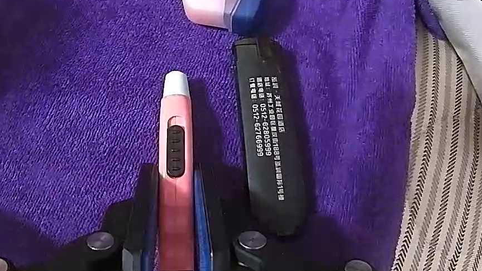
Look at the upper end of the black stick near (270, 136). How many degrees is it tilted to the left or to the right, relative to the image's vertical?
Left by 8°.
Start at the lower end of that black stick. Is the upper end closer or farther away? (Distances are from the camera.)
Farther away.
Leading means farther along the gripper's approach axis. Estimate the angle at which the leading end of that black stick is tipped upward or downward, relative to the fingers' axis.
Up by 49°.
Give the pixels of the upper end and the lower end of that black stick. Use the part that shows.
(253, 37) and (282, 236)
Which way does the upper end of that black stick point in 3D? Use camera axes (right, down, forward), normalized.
[-0.12, -0.95, 0.28]
